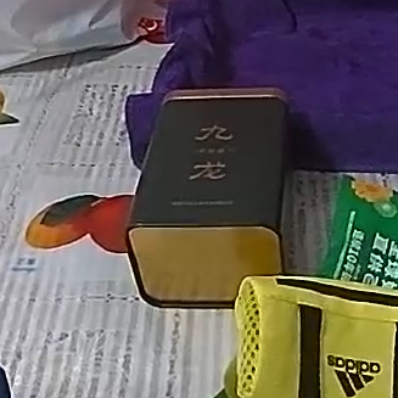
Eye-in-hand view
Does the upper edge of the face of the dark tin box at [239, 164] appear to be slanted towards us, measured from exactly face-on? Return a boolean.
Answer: False
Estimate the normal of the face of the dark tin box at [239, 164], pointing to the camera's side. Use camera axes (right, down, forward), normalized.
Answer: (-0.11, -0.74, -0.67)
